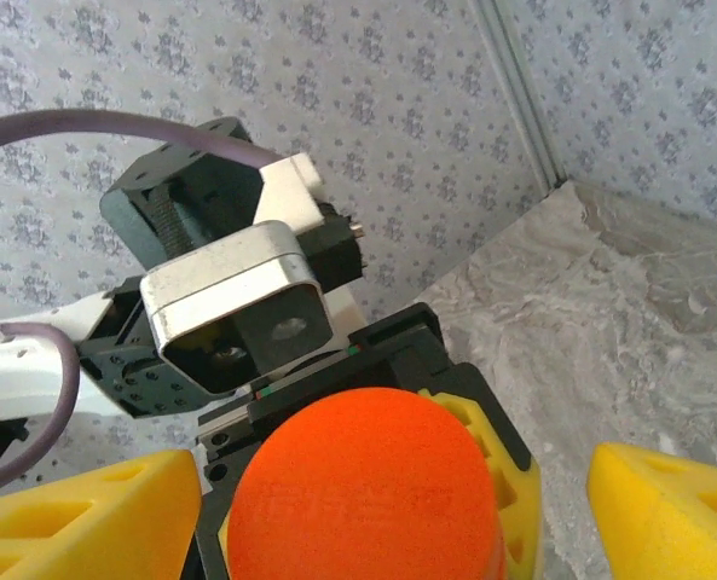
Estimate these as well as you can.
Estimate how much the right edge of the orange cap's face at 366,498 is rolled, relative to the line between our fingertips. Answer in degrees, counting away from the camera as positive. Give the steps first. Normal (right, down, forward): (-0.14, -0.72, -0.68)
Line between the fingertips: (1.00, -0.02, -0.07)
Result: -5
